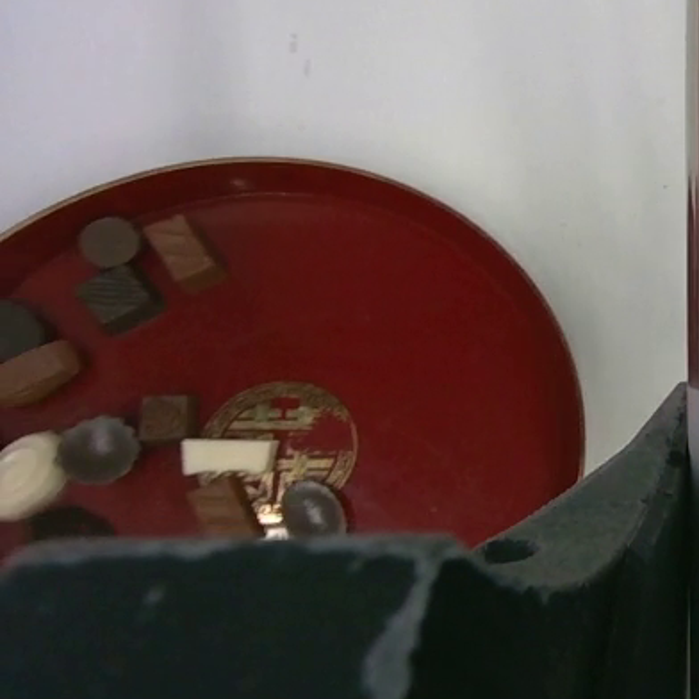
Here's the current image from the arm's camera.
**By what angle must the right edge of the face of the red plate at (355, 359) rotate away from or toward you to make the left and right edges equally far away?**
turn it 5° away from me

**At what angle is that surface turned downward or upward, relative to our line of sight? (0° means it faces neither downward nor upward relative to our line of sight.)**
10° upward

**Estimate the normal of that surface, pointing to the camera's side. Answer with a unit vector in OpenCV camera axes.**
x=-0.09, y=-0.19, z=-0.98

